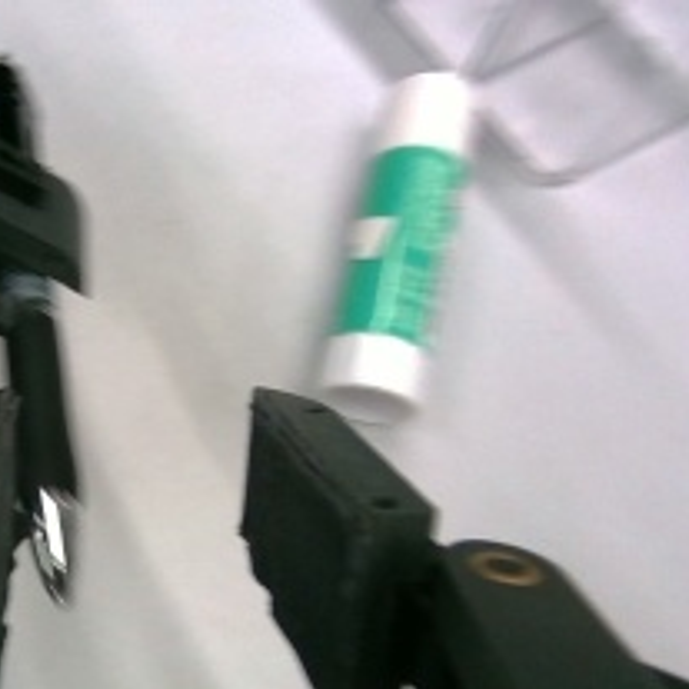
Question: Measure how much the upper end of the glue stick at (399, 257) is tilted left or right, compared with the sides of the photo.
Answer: Right by 12°.

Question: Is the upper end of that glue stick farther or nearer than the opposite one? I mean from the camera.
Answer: Farther.

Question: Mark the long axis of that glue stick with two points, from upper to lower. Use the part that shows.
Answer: (438, 74) and (363, 422)

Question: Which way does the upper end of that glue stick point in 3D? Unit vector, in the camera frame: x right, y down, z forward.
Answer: (0.18, -0.89, 0.42)

